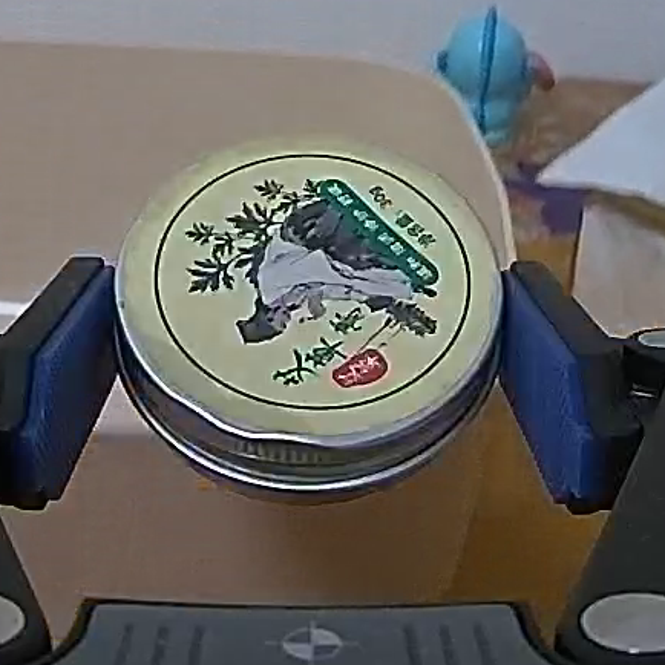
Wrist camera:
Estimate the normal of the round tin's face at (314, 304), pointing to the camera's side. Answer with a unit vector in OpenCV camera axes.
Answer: x=0.03, y=-0.52, z=-0.86
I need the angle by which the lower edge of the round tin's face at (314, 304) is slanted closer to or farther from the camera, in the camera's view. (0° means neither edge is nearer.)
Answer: closer to the camera by 32°
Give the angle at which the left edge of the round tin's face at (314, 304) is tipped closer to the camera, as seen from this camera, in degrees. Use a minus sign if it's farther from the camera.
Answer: 1
